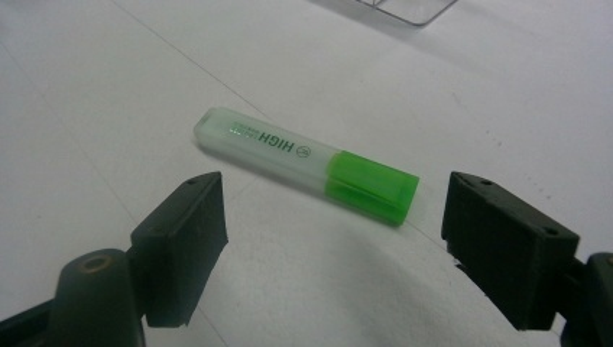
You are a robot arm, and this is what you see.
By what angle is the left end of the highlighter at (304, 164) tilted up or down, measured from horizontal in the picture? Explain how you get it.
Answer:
Ends: left (196, 121); right (410, 206)
Result: up by 21 degrees
